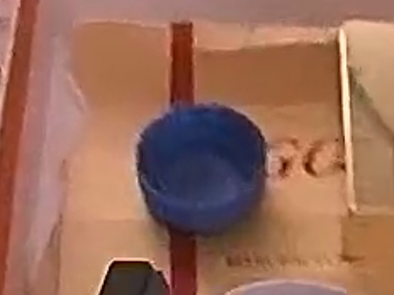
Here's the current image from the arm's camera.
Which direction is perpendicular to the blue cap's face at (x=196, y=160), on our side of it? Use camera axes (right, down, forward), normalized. x=0.03, y=-0.48, z=-0.88
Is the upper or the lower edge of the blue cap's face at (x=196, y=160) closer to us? lower
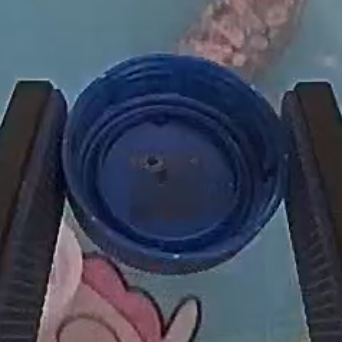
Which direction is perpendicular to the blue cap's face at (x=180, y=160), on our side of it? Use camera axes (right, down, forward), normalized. x=0.08, y=0.00, z=-1.00
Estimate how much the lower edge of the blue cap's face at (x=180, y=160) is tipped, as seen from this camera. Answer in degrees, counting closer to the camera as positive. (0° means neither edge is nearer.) 1
